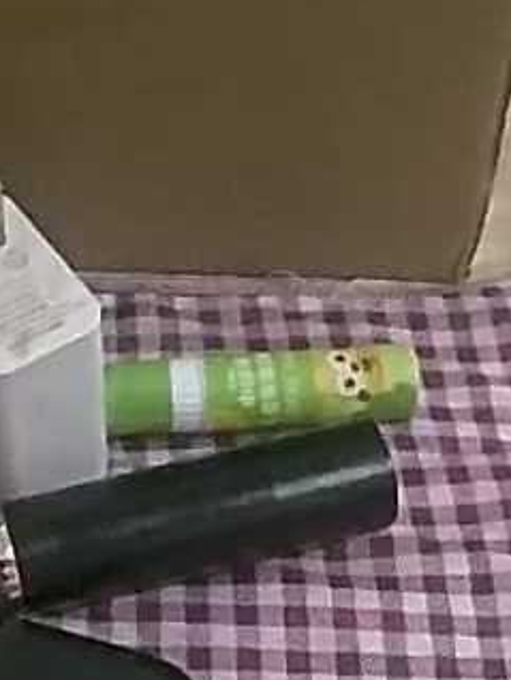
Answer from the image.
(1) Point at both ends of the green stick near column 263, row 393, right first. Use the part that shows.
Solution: column 421, row 380 and column 104, row 406
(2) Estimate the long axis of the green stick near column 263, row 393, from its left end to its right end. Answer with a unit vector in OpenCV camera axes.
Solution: (0.99, -0.08, 0.10)
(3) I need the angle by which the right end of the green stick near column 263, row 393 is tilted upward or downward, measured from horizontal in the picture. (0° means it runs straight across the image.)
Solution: 5 degrees up
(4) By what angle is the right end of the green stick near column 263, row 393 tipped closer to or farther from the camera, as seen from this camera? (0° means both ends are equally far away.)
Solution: 6 degrees farther
